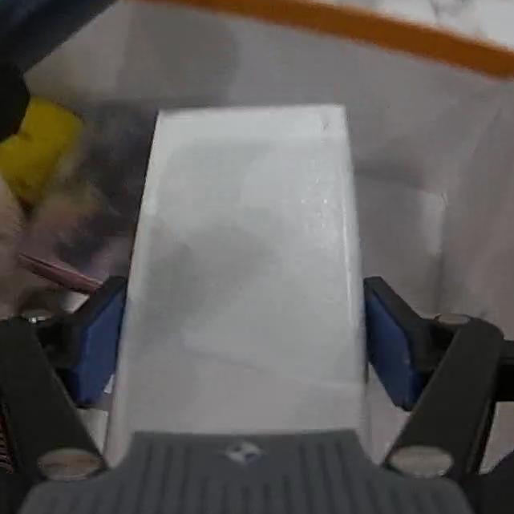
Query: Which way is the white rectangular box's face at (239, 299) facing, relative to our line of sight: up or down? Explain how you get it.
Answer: Normal (right, down, forward): [-0.07, -0.33, -0.94]
Result: up
